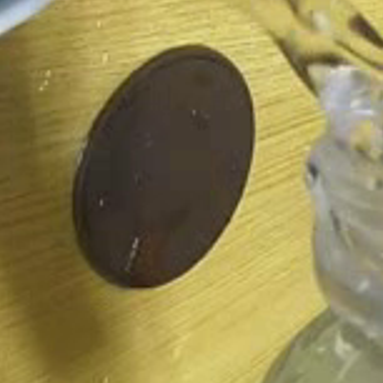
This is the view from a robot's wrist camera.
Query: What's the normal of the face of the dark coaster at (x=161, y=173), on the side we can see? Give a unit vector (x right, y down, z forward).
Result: [0.80, 0.30, -0.52]
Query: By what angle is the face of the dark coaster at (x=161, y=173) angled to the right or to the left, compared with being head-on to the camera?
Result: right by 55 degrees
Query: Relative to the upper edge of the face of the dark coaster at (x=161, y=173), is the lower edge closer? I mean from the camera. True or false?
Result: false
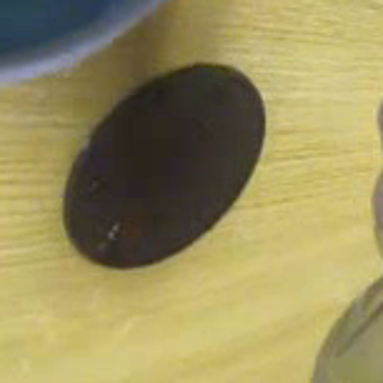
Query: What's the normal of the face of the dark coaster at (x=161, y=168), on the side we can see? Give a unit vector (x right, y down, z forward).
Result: [0.68, 0.54, -0.50]
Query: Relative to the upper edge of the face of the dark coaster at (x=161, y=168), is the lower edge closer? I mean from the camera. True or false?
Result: false
